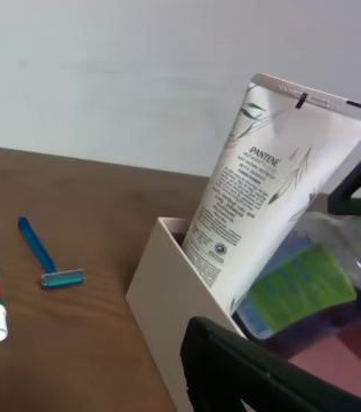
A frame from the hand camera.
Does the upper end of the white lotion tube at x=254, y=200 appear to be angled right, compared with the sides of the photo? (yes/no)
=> yes
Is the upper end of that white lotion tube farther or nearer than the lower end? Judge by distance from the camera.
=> nearer
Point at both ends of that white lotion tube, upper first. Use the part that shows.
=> x=321, y=85 and x=197, y=297
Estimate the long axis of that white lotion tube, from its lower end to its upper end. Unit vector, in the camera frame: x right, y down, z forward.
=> [0.38, -0.86, -0.33]
